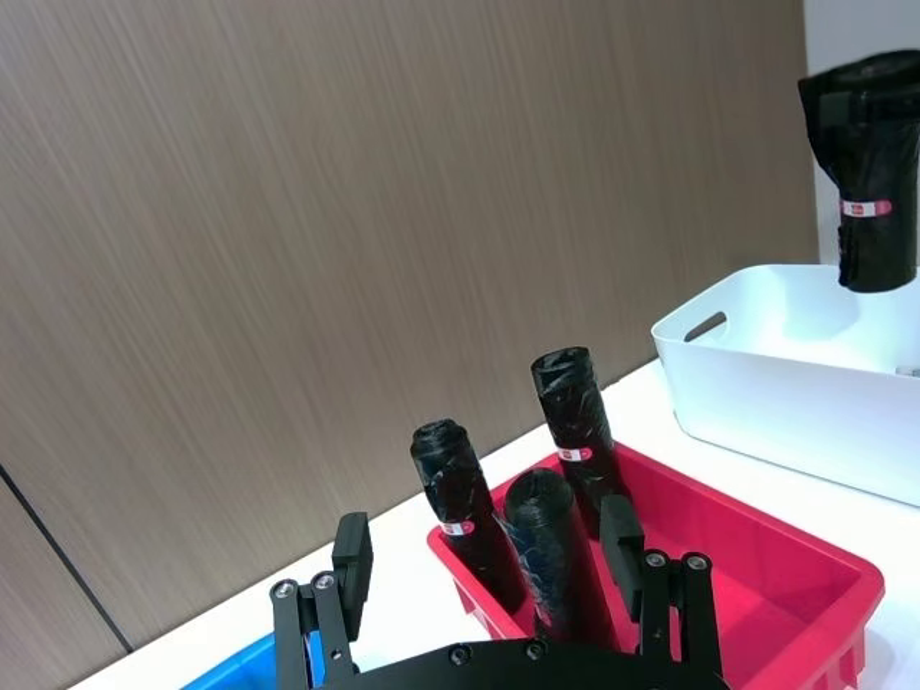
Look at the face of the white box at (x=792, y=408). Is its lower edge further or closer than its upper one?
further
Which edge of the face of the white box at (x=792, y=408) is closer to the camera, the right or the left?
right
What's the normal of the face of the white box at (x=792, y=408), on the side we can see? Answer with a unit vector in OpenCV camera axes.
(-0.78, 0.50, -0.38)
